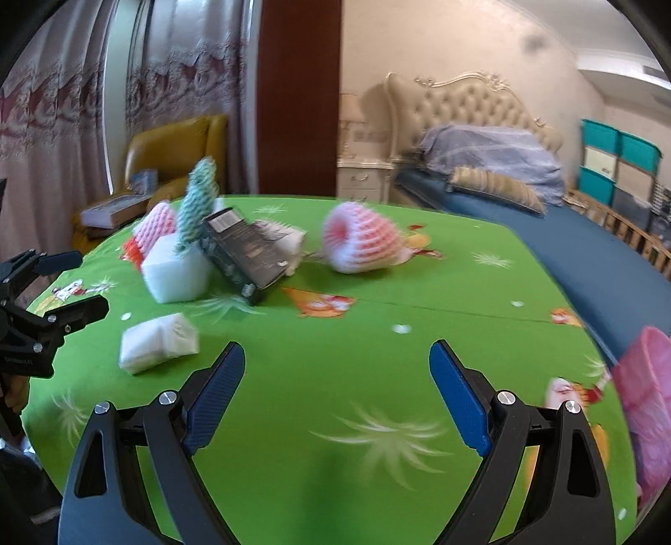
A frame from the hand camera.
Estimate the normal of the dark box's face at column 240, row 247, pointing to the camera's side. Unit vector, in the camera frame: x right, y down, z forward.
[0.50, -0.43, -0.75]
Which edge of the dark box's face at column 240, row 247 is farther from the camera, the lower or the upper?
Upper
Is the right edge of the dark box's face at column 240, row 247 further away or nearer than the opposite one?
Further away
